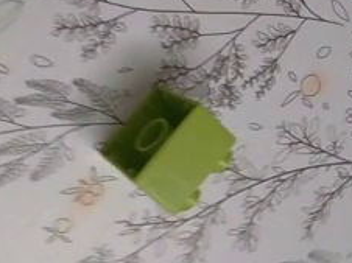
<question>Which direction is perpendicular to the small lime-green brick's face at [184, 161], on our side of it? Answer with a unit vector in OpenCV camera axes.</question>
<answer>(0.43, 0.25, -0.87)</answer>
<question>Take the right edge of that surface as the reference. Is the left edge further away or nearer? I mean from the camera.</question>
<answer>Nearer</answer>
